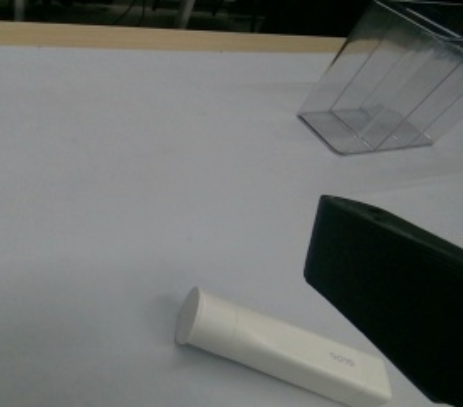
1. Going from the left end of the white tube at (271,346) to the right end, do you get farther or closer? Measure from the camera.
Farther
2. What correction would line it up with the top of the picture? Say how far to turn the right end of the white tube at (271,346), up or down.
Turn it 22 degrees up
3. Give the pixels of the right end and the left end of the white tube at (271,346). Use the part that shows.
(389,395) and (180,310)
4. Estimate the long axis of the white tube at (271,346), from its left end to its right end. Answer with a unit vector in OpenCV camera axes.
x=0.87, y=0.38, z=0.32
